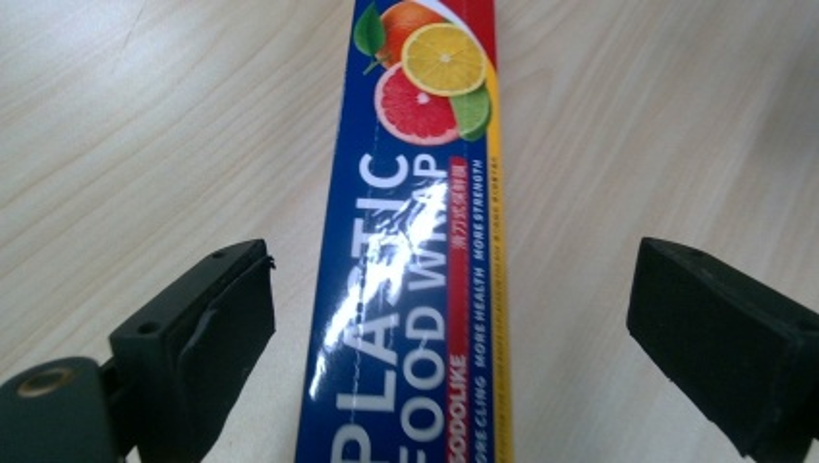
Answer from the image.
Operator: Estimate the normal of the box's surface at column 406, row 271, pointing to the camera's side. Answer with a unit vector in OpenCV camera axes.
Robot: (0.05, -0.37, -0.93)
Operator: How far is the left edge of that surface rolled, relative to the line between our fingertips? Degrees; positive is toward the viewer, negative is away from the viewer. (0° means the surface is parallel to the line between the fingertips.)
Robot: 3
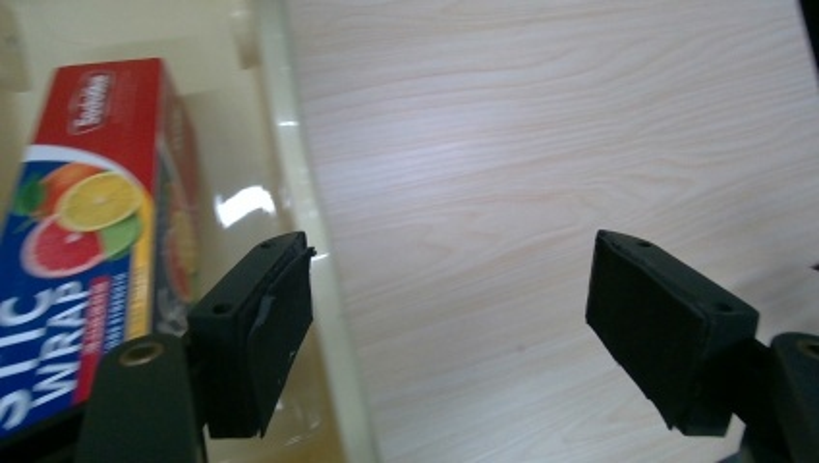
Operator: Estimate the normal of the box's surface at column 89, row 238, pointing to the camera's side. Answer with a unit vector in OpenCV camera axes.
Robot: (0.13, -0.60, -0.79)
